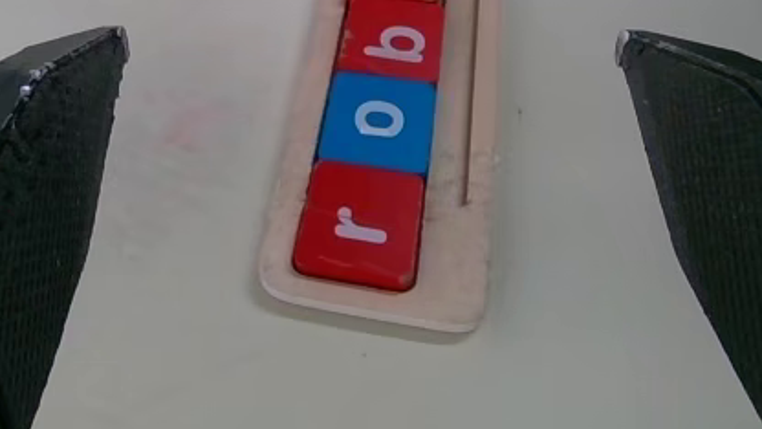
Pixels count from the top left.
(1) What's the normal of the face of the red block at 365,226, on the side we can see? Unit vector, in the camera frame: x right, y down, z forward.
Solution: (0.05, -0.38, -0.92)
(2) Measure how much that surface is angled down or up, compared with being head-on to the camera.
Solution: 22° up
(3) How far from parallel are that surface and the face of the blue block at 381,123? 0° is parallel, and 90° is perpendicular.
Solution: 2°
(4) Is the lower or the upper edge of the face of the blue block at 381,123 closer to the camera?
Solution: the lower edge
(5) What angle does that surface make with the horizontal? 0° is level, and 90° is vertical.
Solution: 1°
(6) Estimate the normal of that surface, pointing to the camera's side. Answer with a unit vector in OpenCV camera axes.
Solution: (0.06, -0.41, -0.91)
